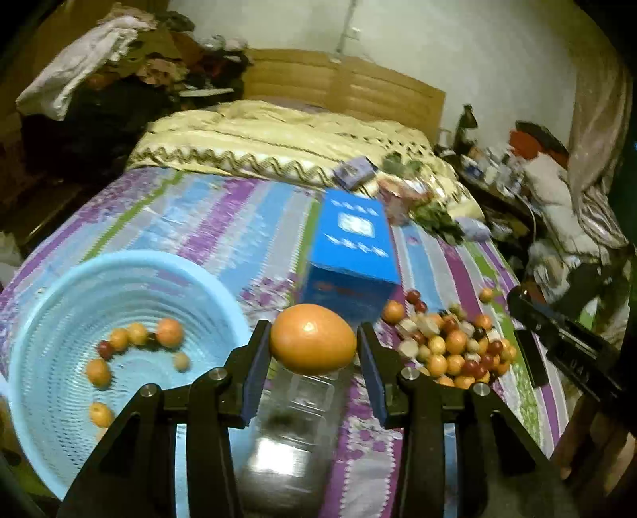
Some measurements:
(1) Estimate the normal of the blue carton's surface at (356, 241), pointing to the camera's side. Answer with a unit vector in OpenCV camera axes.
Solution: [0.20, -0.76, -0.62]
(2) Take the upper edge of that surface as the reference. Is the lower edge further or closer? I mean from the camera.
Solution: closer
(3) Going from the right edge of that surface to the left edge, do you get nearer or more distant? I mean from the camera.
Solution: nearer
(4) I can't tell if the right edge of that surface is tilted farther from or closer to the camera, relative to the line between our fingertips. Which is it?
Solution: farther from the camera
